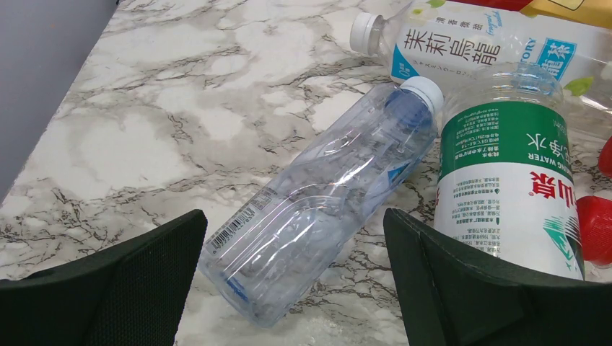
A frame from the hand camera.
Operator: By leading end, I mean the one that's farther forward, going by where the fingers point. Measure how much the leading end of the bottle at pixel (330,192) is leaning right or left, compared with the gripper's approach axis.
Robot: 43° right
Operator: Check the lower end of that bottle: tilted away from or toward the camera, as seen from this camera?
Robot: toward
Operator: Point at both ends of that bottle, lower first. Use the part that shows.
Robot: (227,301) and (434,83)
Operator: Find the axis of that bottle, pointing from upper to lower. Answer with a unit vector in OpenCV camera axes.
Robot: (-0.67, 0.66, -0.33)
